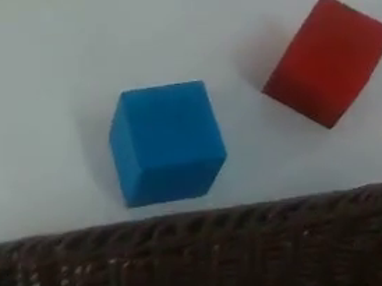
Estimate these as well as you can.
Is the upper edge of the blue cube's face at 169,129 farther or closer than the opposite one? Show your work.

Normal (right, down, forward): [0.18, -0.49, -0.85]
Result: Farther.

